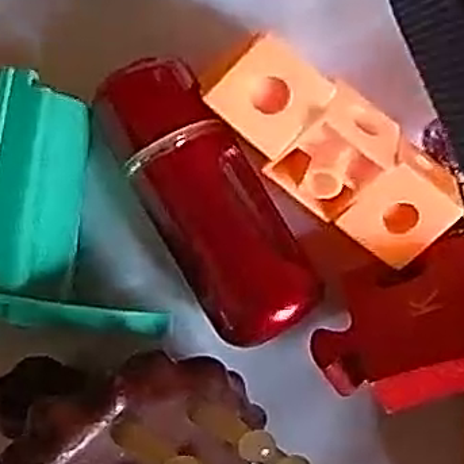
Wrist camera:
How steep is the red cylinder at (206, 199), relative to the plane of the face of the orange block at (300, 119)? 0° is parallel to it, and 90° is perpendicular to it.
19 deg
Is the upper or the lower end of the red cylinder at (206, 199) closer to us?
the lower end
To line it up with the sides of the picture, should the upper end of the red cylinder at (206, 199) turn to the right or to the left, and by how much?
turn it to the right by 30 deg
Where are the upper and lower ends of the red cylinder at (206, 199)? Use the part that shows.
(131, 63) and (284, 331)
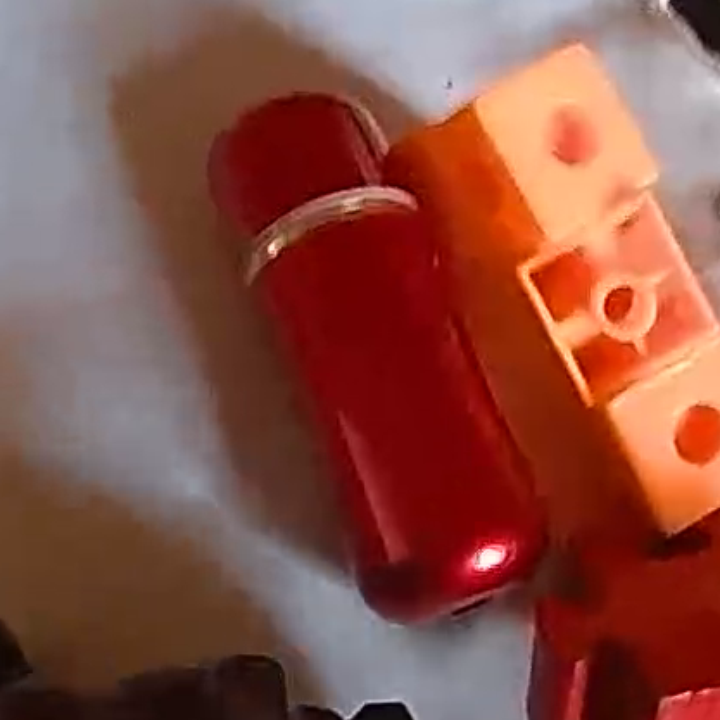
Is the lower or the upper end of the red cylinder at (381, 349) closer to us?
the lower end
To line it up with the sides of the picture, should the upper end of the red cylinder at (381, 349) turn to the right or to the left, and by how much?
turn it to the right by 21 deg
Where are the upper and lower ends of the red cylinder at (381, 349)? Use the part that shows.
(276, 98) and (474, 605)
